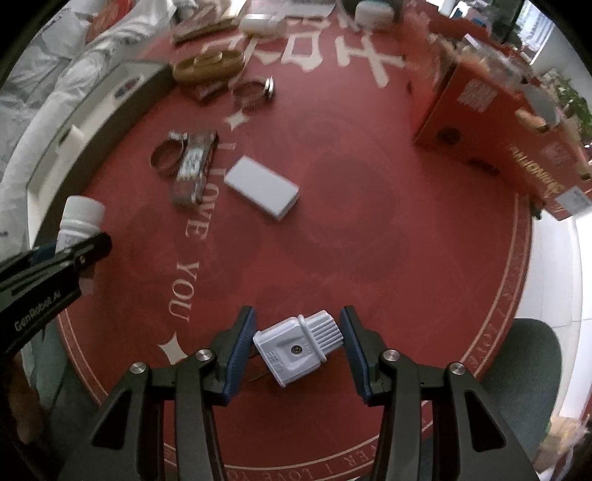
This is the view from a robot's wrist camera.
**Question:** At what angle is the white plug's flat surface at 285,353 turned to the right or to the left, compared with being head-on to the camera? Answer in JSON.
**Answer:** {"direction": "right", "degrees": 6}

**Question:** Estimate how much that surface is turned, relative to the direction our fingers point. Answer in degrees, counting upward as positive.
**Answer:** 32

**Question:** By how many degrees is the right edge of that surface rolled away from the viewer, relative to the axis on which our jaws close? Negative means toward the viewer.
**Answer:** 9

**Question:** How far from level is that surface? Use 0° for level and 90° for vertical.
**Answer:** 12°.

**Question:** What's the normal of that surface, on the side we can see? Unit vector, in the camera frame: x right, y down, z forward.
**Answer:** (0.14, -0.34, -0.93)

